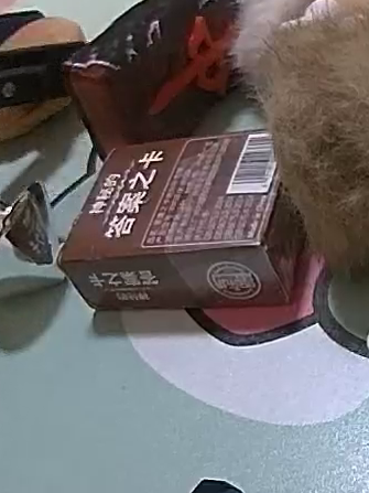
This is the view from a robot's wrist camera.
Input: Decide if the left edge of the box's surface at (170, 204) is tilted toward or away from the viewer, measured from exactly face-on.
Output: away
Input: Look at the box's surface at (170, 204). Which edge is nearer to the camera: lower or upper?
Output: lower
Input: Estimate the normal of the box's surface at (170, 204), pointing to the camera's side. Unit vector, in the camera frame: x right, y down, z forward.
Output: x=-0.39, y=-0.64, z=-0.66
